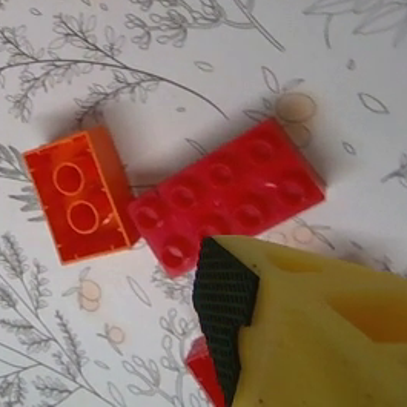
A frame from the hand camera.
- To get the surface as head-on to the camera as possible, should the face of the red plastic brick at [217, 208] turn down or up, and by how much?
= Turn it up by 13°
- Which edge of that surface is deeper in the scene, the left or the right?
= Left
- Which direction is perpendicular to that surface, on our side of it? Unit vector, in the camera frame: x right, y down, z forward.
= (-0.21, 0.21, -0.95)
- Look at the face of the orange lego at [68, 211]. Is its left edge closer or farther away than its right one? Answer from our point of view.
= Farther away
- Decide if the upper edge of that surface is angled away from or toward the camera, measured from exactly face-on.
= Toward
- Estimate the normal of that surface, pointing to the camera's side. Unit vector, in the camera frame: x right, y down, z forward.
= (-0.13, 0.21, -0.97)
